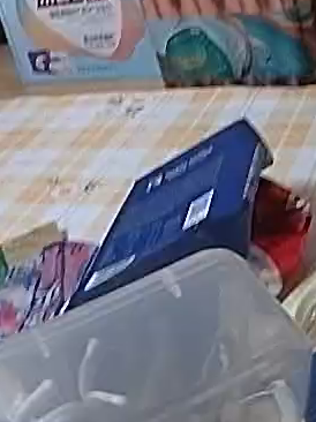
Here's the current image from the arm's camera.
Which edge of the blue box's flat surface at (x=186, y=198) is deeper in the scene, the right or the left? The left edge
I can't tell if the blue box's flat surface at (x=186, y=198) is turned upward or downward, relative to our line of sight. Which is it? Upward
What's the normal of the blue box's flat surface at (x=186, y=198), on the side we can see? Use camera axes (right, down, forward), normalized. (-0.62, -0.70, -0.35)
